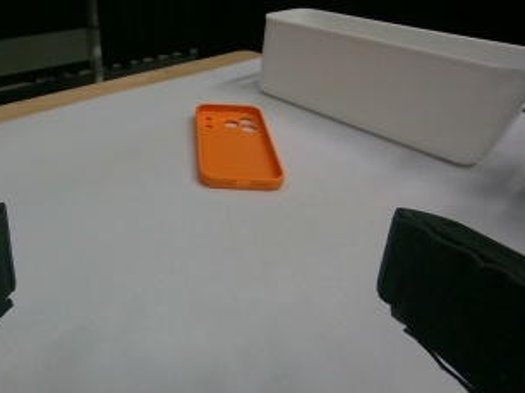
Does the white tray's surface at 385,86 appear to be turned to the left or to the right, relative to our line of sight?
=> Left.
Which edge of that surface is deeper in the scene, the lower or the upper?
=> Lower.
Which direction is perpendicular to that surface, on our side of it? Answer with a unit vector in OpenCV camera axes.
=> [-0.60, 0.40, -0.69]
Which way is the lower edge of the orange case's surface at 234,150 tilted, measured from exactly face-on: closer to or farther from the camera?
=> Closer.
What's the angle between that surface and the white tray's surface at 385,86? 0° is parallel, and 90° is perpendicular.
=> 88°.
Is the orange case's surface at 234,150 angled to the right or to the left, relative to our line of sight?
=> Right.
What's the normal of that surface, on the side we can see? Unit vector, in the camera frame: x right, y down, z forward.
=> [0.19, -0.80, -0.57]
